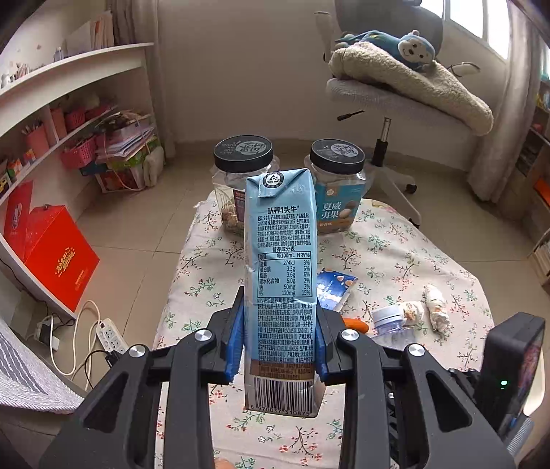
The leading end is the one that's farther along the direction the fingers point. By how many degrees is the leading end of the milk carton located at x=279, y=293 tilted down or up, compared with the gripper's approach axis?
61 degrees up.
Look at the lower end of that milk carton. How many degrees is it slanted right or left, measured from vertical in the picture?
1 degree left.
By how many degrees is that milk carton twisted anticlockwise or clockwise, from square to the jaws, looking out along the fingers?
1 degree clockwise.
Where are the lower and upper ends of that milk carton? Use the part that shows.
x=277, y=417 and x=280, y=168
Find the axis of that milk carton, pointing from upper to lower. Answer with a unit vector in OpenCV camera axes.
[-0.01, 0.97, -0.25]
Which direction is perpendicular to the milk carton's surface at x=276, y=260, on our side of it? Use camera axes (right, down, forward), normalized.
[-0.18, -0.24, -0.95]
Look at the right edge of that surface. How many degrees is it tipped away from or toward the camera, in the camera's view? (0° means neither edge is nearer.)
10 degrees toward.
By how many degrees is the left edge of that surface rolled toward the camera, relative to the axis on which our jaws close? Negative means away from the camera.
-11
